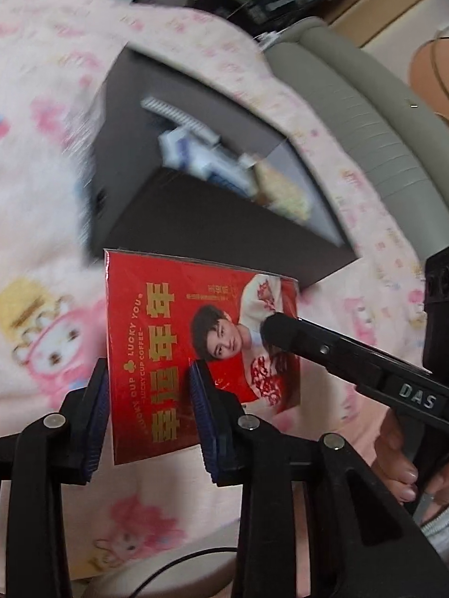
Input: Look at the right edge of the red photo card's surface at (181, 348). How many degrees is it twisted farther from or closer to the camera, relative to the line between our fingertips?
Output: 27° farther
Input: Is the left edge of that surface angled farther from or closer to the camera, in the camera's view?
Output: Closer
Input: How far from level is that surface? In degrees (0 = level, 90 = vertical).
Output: 10°
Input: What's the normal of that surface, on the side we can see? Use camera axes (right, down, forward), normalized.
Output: x=0.66, y=-0.20, z=-0.72
